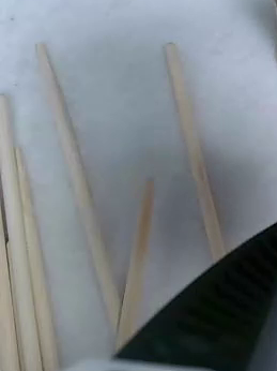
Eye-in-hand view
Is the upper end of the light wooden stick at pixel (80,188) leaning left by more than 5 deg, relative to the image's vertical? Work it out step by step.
Ends: upper (41,44); lower (119,328)
Result: yes
